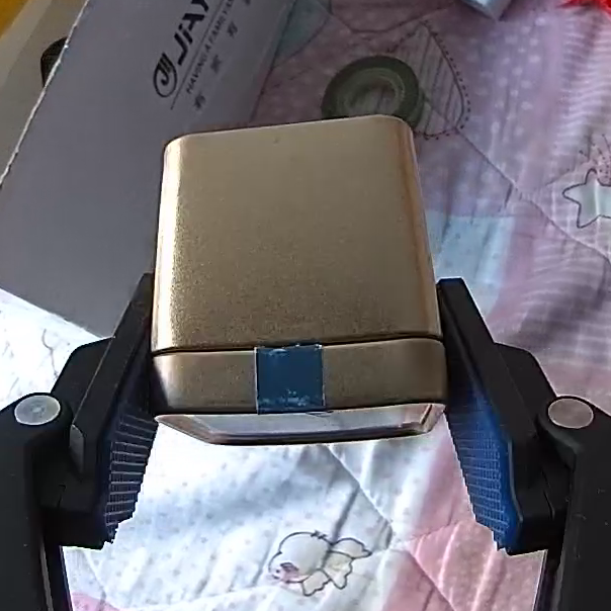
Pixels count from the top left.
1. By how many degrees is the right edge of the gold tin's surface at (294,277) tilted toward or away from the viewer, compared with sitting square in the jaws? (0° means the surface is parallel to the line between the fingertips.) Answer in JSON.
{"direction": "toward", "degrees": 8}
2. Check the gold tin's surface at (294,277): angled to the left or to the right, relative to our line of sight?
Left.
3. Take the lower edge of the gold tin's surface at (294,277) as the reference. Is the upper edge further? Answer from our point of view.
Yes.
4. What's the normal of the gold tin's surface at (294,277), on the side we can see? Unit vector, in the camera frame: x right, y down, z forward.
[-0.12, -0.27, -0.96]
